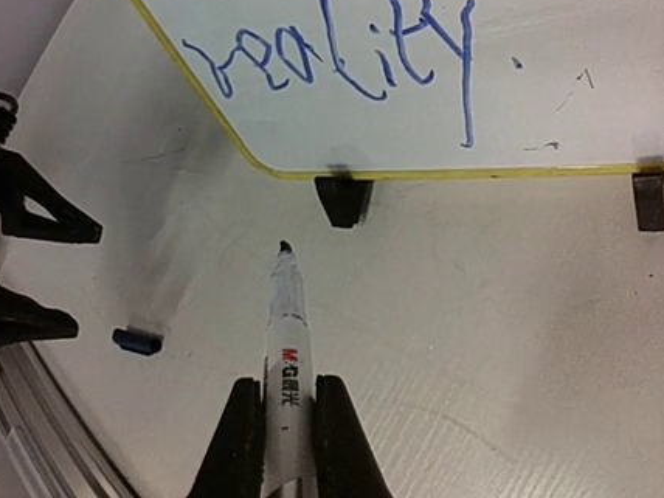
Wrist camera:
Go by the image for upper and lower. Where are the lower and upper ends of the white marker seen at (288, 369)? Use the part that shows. (292, 497) and (285, 241)
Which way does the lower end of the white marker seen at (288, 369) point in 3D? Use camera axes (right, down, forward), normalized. [0.09, 0.52, -0.85]
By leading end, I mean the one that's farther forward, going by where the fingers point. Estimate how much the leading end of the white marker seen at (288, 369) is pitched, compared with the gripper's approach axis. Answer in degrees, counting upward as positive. -8
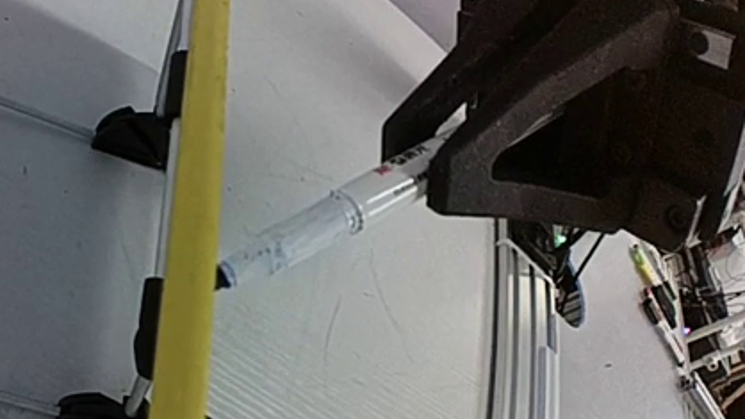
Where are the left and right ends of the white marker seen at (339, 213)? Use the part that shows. (218, 284) and (460, 140)
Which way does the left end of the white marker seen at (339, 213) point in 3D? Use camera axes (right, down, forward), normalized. [-0.73, 0.44, -0.52]
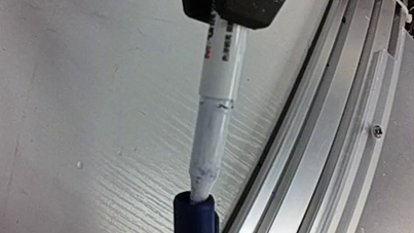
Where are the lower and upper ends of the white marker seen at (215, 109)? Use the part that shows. (198, 203) and (231, 15)
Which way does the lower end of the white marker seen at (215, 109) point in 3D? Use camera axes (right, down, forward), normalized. [-0.17, 0.97, 0.17]
